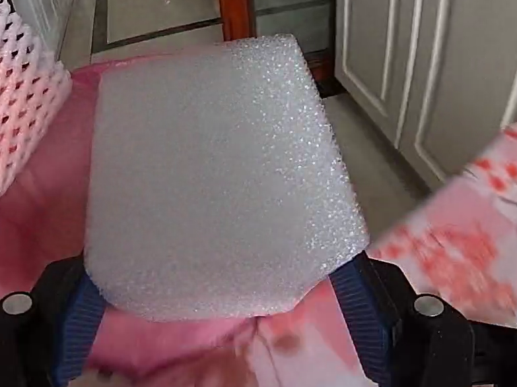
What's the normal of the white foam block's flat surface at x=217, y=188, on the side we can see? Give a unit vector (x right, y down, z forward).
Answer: (-0.04, -0.39, -0.92)
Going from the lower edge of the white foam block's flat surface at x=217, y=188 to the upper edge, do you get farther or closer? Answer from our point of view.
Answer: farther
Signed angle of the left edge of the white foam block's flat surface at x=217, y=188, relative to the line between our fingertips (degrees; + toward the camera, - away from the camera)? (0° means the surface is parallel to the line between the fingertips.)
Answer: -7
